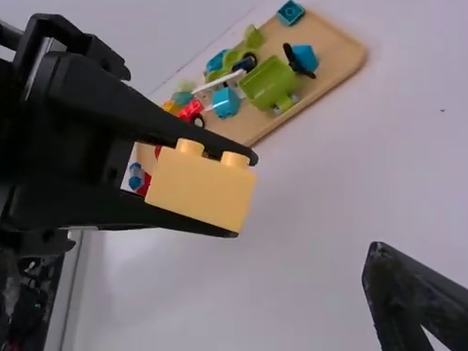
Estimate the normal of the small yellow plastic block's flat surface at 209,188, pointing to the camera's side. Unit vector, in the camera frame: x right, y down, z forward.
[-0.03, -0.01, -1.00]

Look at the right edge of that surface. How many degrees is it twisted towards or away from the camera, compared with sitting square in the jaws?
Towards by 8°.

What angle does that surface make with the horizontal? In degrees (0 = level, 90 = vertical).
51°.

